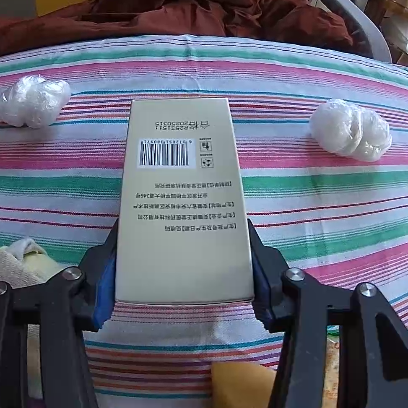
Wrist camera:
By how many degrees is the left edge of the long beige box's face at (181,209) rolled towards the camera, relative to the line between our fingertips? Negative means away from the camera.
0
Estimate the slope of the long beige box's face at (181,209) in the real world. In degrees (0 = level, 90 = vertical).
1 degree
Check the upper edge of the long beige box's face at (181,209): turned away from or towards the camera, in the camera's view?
away
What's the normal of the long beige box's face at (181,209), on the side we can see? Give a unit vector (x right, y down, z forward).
[0.07, -0.36, -0.93]
